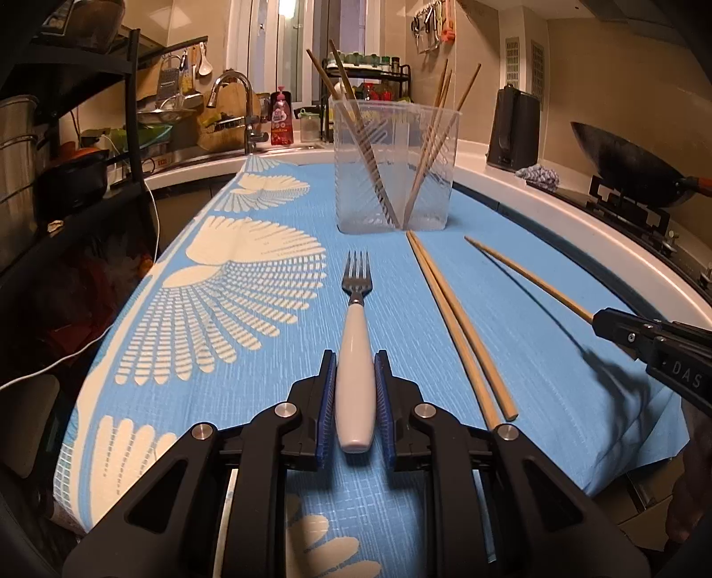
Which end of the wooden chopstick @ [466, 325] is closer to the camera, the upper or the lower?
lower
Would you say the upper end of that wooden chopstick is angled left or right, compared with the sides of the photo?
left
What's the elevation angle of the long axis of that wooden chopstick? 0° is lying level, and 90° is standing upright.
1°
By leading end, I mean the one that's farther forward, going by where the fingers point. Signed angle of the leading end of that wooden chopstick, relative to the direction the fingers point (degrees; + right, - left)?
-3
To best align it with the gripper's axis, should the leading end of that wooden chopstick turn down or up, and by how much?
turn it down by 18°
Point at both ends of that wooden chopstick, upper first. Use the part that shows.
[411, 233] and [513, 420]
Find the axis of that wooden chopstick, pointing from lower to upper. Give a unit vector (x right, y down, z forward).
(-0.06, -0.55, 0.83)
